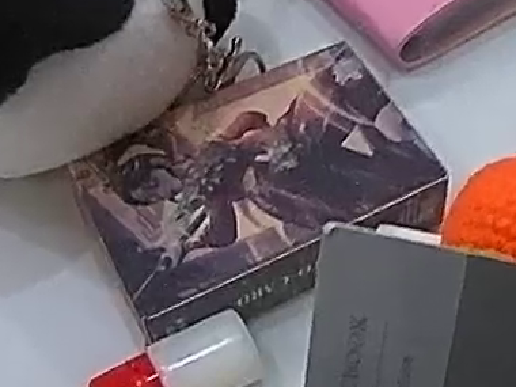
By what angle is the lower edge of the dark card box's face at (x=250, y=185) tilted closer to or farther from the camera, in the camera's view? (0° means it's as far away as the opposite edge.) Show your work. Normal (right, down, forward): (-0.07, -0.58, -0.81)
Result: 36° closer
